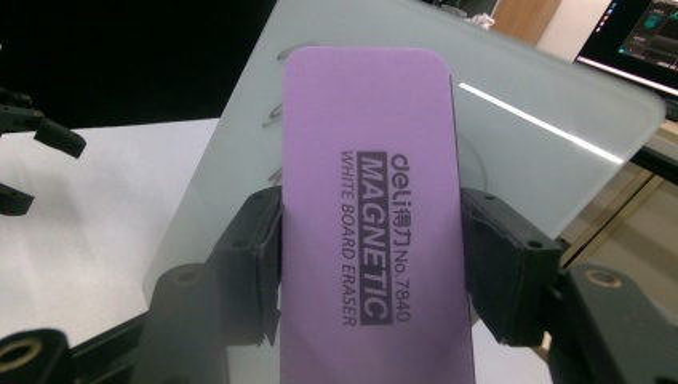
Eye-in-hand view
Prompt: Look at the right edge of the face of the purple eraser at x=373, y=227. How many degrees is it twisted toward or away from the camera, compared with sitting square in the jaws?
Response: 1° toward the camera

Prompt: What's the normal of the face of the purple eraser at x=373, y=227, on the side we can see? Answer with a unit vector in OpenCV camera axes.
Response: (-0.02, -0.13, -0.99)

